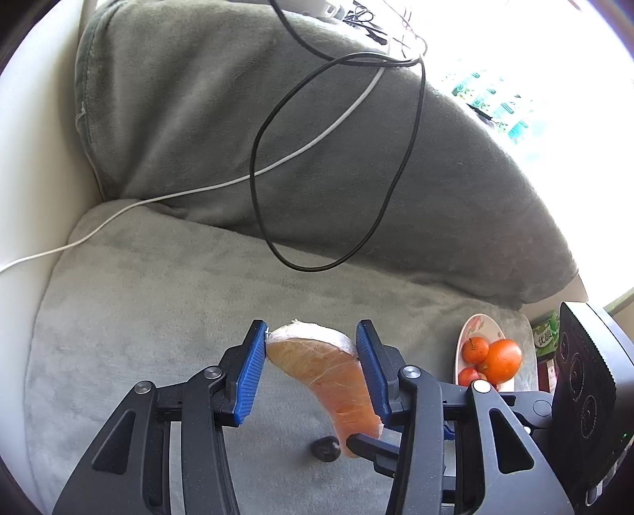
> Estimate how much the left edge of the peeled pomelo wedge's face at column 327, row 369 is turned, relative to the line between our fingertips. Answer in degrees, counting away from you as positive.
2
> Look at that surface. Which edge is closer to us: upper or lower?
upper
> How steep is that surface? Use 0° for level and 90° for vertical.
42 deg
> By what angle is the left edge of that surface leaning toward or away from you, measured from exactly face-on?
3 deg toward
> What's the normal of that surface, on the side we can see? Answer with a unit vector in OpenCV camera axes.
x=0.00, y=0.10, z=-0.99
